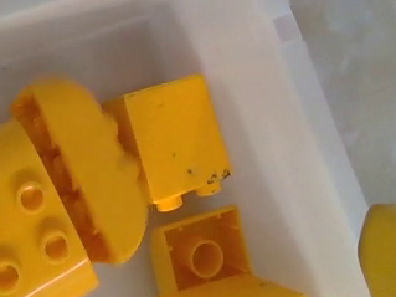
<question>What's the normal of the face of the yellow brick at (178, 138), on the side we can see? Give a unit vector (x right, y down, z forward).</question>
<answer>x=0.44, y=0.00, z=-0.90</answer>
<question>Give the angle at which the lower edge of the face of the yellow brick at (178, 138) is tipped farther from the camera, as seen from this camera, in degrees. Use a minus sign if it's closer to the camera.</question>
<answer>-1</answer>
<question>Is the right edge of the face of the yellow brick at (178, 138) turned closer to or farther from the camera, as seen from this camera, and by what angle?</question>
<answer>24° farther</answer>
